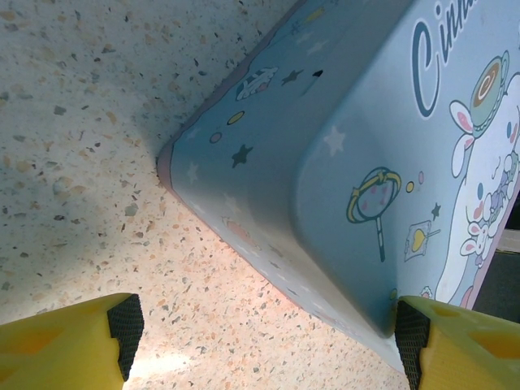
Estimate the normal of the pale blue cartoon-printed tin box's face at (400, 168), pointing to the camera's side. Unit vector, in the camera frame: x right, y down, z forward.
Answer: [0.60, 0.17, -0.78]
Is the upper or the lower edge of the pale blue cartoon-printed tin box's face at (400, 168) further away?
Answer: lower
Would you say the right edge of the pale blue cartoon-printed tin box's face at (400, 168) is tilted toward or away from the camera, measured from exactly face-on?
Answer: away
